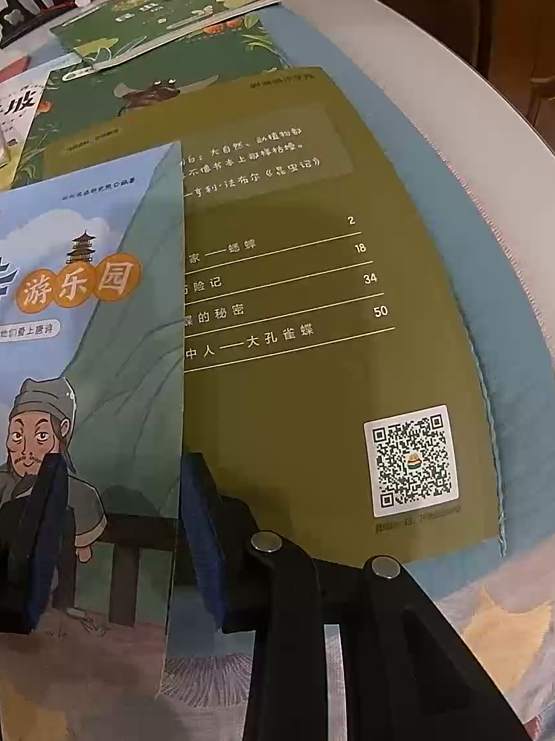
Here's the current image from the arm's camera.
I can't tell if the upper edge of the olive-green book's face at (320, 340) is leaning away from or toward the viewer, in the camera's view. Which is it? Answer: Away from the viewer.
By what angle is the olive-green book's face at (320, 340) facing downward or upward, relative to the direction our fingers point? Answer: 34° upward.
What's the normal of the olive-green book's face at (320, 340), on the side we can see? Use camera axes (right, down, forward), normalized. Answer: [-0.04, -0.29, -0.96]
